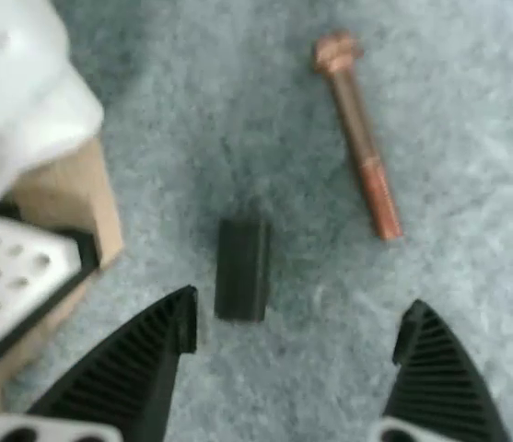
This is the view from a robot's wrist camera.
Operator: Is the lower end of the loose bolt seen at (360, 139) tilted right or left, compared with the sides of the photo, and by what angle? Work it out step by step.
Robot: Ends: lower (391, 239); upper (328, 35)
Result: right by 17°
